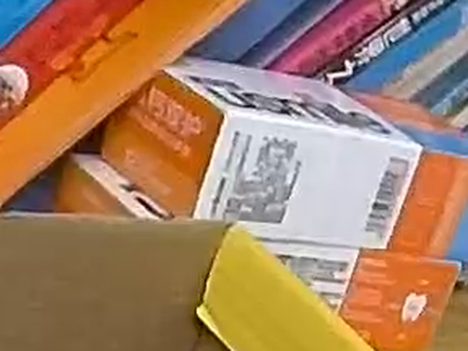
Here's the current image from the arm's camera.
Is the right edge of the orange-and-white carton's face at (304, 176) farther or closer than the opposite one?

Farther.

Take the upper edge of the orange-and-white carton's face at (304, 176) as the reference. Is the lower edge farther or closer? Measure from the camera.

Farther.

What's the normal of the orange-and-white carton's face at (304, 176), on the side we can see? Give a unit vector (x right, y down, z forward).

[0.60, 0.38, -0.70]

